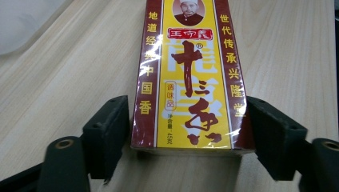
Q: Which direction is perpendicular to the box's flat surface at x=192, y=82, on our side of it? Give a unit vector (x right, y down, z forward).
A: x=0.02, y=-0.41, z=-0.91
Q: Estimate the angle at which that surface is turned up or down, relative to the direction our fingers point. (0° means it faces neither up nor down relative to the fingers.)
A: 42° up
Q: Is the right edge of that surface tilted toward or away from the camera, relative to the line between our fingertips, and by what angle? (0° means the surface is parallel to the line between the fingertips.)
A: 1° away from the camera
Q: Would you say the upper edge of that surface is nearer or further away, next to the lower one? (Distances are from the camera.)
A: Further away
